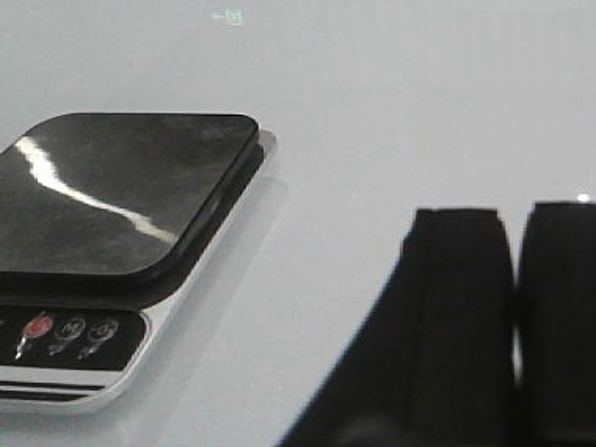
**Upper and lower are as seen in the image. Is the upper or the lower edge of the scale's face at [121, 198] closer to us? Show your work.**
Normal (right, down, forward): x=-0.14, y=-0.80, z=-0.59
Result: lower

